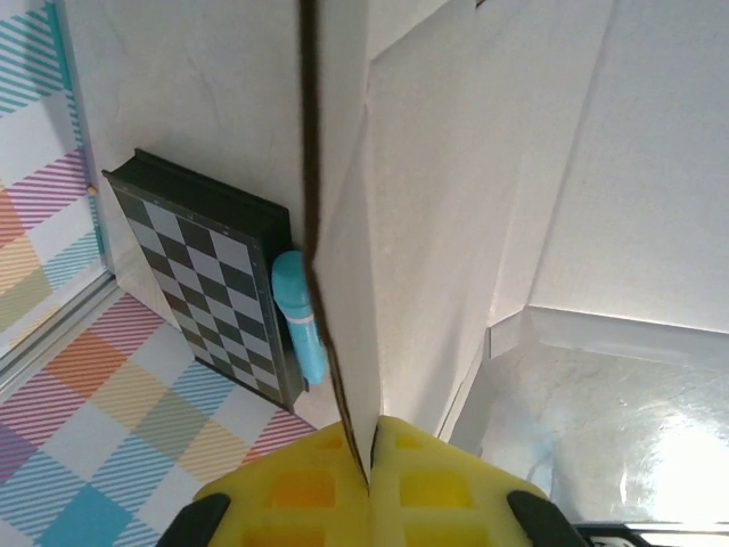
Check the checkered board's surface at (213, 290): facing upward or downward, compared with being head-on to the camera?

down

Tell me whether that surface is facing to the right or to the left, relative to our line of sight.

left

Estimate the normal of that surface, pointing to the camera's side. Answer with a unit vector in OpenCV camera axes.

[-0.46, 0.67, -0.59]

